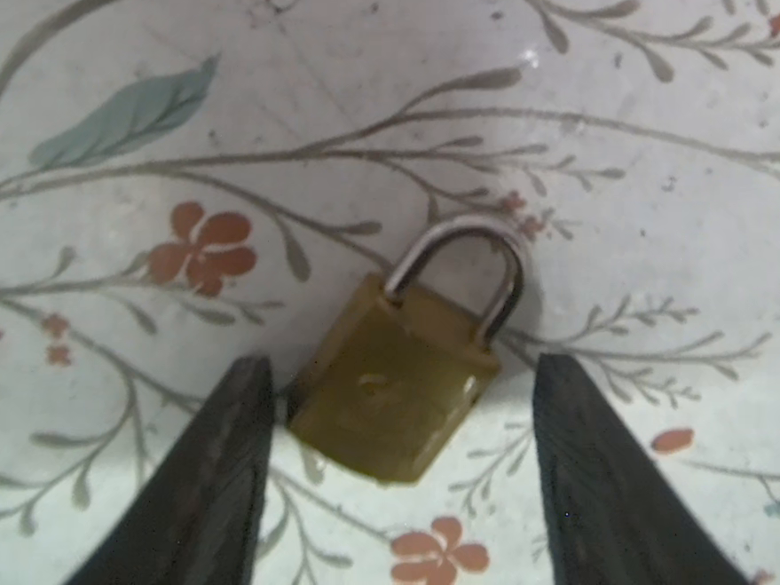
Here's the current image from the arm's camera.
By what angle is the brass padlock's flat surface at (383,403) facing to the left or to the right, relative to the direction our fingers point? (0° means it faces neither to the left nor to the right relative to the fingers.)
right by 5 degrees

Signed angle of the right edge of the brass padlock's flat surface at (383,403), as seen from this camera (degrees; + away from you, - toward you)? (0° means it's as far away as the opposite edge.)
6

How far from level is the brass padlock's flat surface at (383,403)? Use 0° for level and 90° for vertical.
1 degree

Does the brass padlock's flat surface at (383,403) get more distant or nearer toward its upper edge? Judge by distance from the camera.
nearer

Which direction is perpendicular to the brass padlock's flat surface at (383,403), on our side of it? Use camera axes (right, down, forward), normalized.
x=0.08, y=0.60, z=-0.80

